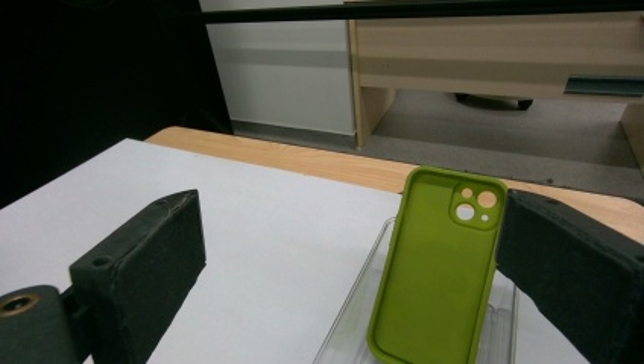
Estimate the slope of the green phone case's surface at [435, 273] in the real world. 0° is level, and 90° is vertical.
41°.
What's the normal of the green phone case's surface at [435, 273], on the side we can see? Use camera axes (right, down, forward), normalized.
[-0.35, -0.23, -0.91]
